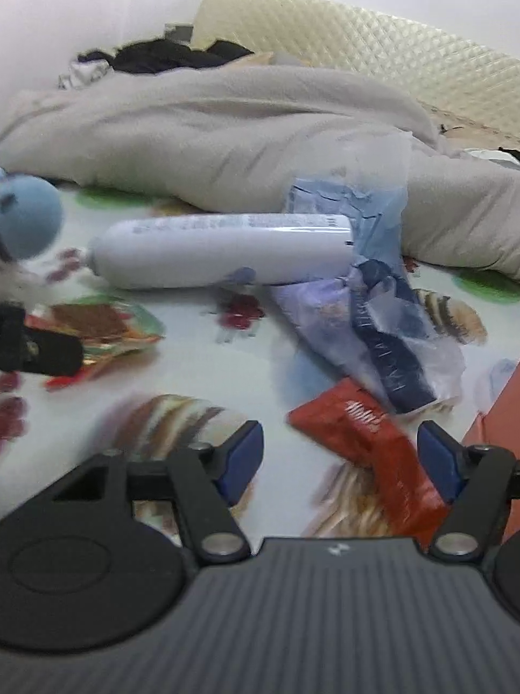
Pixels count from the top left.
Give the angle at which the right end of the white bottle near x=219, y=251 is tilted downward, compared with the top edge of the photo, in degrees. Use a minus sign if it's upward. -2
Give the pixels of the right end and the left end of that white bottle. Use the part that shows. x=353, y=249 and x=86, y=260
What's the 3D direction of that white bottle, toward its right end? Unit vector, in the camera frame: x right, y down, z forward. (1.00, -0.05, 0.01)
